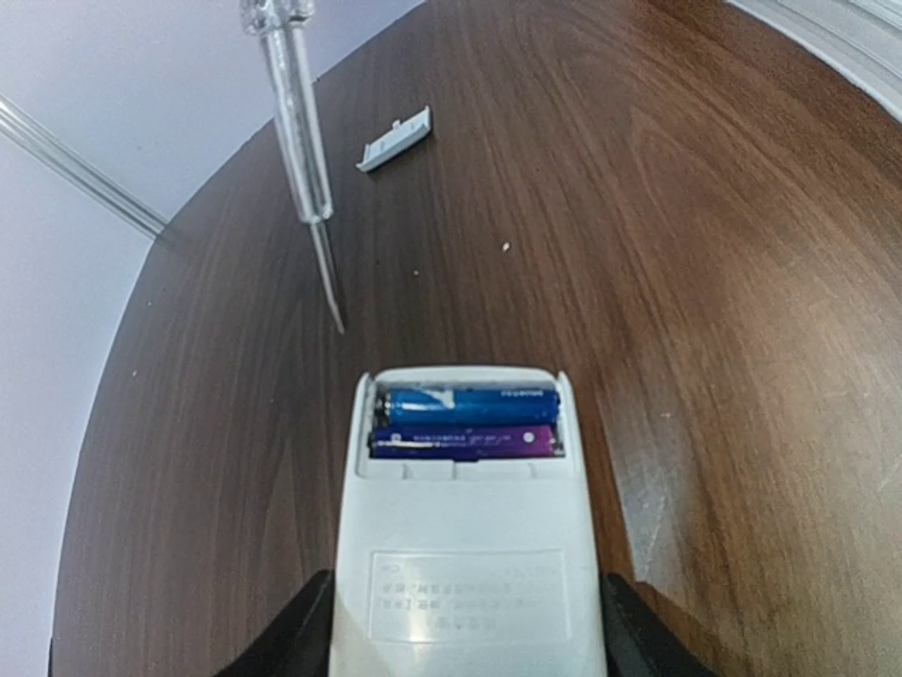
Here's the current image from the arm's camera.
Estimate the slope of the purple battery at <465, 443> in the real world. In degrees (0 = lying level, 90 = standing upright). 33 deg
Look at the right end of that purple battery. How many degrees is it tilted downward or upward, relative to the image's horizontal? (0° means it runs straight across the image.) 0 deg
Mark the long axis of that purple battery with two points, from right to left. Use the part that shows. <559, 441> and <371, 442>
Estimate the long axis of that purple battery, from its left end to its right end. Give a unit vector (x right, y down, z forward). (1.00, -0.01, -0.01)
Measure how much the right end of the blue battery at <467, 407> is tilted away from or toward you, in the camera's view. 0 deg
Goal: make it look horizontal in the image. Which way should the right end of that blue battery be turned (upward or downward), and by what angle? 0 deg
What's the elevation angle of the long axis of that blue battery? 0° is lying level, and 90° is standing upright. 32 deg
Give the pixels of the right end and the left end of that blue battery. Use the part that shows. <558, 406> and <376, 407>
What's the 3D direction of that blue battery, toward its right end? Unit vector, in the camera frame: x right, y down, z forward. (1.00, -0.01, -0.03)
